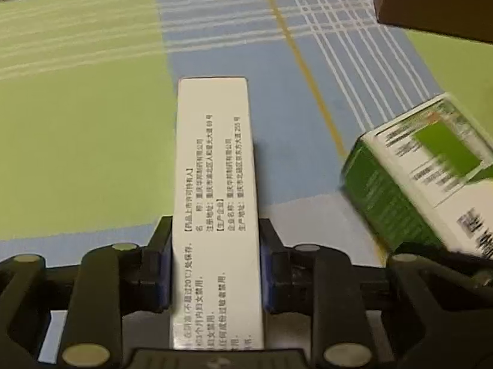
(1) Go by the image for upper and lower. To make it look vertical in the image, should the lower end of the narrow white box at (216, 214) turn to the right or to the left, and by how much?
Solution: 0°
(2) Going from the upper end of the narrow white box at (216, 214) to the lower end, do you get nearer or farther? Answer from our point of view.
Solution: nearer
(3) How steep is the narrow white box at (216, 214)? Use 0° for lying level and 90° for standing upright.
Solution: 0°
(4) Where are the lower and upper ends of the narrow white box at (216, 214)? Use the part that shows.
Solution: (215, 349) and (217, 78)
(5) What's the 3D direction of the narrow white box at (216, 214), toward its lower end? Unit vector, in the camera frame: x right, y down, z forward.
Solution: [0.03, 0.90, -0.44]
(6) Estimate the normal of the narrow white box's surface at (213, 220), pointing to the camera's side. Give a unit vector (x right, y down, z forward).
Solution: [0.04, -0.44, -0.89]
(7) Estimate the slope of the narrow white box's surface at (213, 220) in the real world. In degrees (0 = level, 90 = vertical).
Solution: 2°
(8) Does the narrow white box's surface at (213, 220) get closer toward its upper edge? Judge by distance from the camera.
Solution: nope
